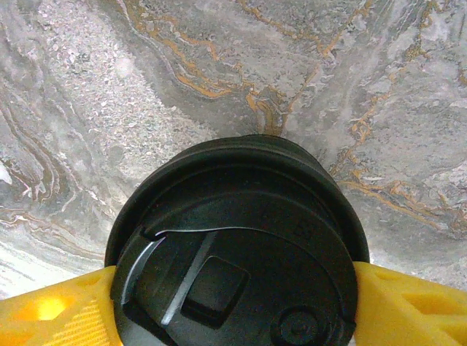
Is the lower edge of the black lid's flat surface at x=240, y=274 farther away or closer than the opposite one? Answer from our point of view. Farther away.
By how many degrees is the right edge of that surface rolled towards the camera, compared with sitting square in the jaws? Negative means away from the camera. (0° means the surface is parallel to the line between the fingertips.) 0
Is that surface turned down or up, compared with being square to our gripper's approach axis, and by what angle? Up by 13 deg.
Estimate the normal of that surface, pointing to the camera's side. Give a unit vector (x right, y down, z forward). x=-0.01, y=0.22, z=-0.98
